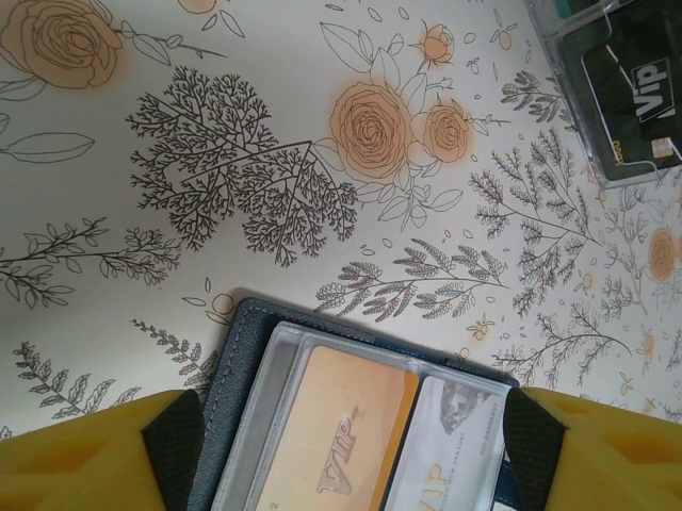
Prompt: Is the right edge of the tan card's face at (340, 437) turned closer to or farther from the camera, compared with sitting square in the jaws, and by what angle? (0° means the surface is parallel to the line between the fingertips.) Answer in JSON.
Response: {"direction": "farther", "degrees": 31}

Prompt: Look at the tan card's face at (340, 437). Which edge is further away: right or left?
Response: right

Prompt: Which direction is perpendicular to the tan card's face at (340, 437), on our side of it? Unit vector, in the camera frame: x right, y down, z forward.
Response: x=0.49, y=0.04, z=-0.87

